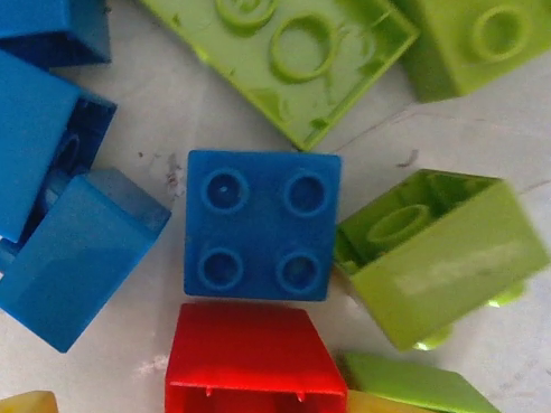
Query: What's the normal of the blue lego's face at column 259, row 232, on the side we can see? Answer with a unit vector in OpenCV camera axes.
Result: (0.14, 0.11, -0.98)
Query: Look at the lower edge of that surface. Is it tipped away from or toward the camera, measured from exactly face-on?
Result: Away
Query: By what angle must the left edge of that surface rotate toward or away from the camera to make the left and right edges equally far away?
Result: Turn it 6° away from the camera
